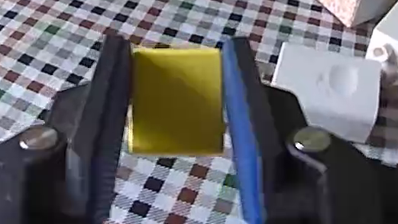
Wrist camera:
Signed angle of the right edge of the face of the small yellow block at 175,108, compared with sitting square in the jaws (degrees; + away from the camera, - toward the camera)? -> -3
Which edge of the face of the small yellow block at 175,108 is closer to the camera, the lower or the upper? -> Upper
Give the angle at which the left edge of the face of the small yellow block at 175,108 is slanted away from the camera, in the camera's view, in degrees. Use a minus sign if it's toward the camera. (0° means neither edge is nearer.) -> 3
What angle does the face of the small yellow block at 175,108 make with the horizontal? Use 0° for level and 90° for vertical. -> 49 deg
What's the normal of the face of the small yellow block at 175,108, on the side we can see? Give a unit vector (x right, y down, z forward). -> (0.01, 0.19, -0.98)
